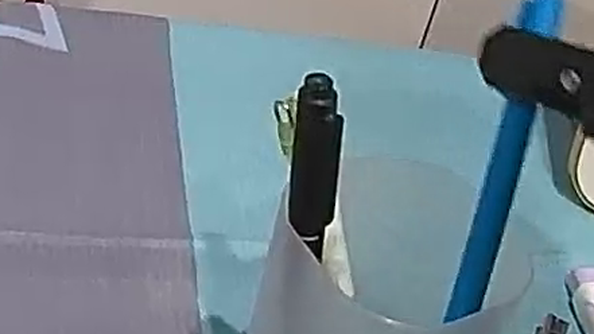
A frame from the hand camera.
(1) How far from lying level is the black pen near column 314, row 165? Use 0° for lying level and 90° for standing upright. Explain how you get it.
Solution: Ends: upper column 319, row 72; lower column 308, row 258
Axis, lower to upper (right, down, forward): [0.03, -0.79, -0.62]
Up: [0.23, -0.77, -0.59]
Result: 78°
